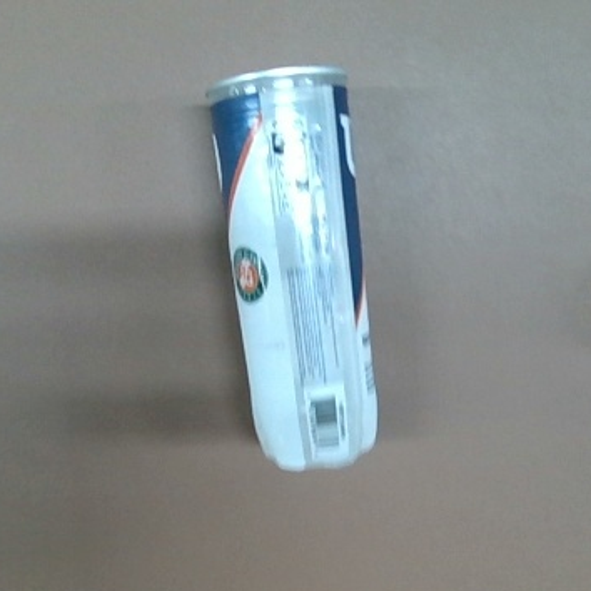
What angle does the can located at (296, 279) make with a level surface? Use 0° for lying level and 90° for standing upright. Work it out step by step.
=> Ends: lower (316, 469); upper (274, 69)
Axis, upper to lower (right, down, forward): x=0.11, y=0.98, z=0.14
Up: x=-0.01, y=0.14, z=-0.99
Result: 0 deg
